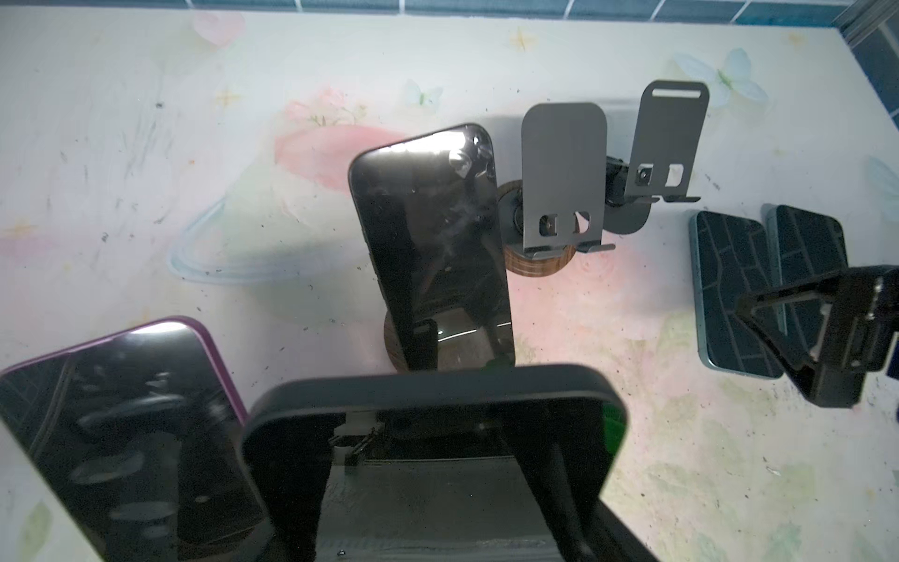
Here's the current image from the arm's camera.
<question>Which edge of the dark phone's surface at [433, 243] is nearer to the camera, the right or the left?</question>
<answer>Left</answer>
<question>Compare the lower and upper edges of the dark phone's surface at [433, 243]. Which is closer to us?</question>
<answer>Upper</answer>
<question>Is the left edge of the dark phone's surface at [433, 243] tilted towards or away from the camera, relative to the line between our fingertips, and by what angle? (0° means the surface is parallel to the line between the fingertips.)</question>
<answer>11° towards</answer>
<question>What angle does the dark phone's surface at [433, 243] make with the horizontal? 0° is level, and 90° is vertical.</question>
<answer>43°</answer>
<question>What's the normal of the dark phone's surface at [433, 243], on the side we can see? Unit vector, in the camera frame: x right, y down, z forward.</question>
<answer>x=0.24, y=0.35, z=-0.90</answer>
